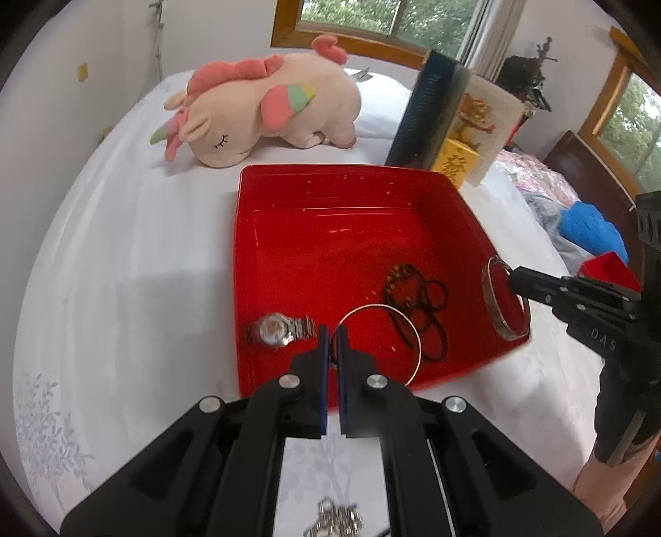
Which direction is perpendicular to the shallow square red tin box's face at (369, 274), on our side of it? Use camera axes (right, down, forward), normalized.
[0.15, -0.54, -0.83]
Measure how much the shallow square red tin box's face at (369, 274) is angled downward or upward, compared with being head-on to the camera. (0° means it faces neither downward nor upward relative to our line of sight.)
up by 33 degrees
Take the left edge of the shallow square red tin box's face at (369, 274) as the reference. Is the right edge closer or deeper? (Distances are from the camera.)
deeper
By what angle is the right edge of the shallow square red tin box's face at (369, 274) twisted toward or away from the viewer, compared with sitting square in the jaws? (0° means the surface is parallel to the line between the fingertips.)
away by 8 degrees
